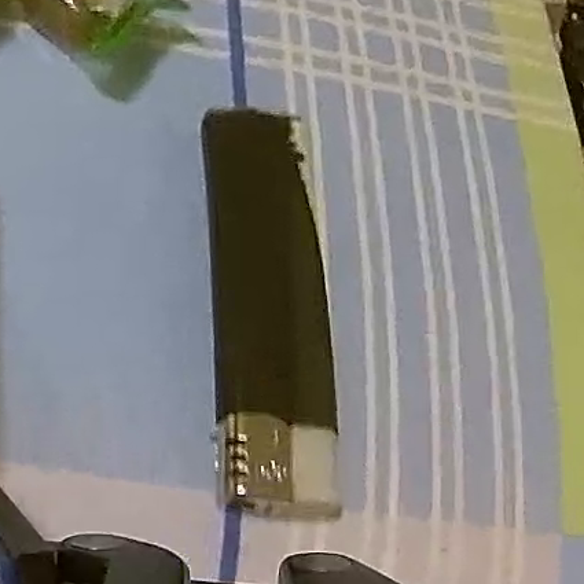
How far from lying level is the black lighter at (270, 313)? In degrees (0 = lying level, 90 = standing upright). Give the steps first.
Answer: Ends: lower (284, 522); upper (243, 105)
Axis, upper to lower (right, down, forward): (0.11, 0.90, -0.42)
Up: (0.33, -0.42, -0.85)
Result: 1 deg.
